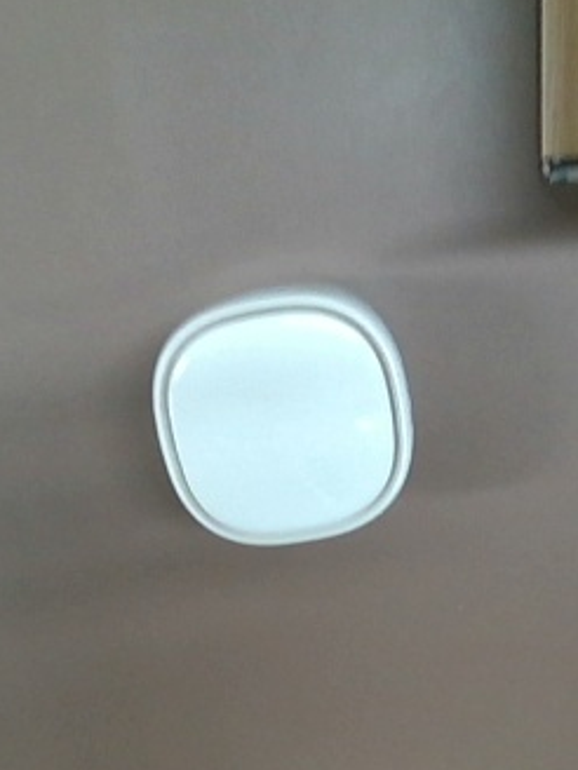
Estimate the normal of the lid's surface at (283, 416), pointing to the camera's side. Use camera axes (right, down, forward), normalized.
[-0.09, 0.16, -0.98]
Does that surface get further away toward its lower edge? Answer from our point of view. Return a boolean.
True
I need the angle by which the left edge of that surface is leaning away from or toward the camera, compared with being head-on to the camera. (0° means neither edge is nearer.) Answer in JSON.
{"direction": "away", "degrees": 6}
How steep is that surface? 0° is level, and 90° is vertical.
1 degree.
